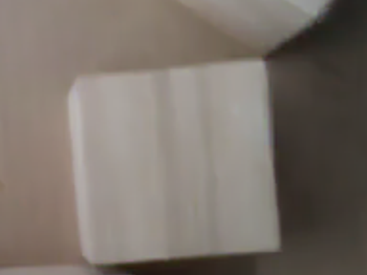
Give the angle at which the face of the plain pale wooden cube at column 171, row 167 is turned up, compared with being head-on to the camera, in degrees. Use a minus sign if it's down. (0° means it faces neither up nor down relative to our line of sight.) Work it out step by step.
Normal (right, down, forward): [0.17, -0.06, -0.98]
Result: 2
